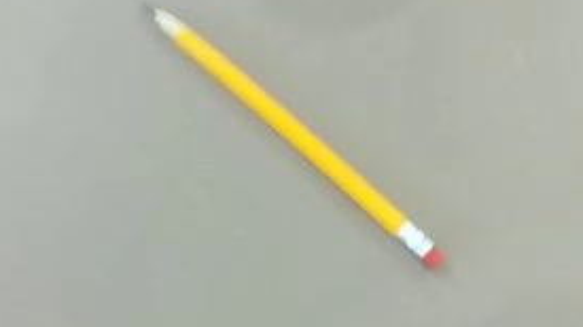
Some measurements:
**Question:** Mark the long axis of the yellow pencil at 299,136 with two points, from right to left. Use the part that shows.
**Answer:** 440,266 and 153,12

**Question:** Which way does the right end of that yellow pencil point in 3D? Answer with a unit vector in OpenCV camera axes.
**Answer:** (0.71, 0.64, -0.29)

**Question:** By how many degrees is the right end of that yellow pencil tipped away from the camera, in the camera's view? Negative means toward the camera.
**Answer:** -19

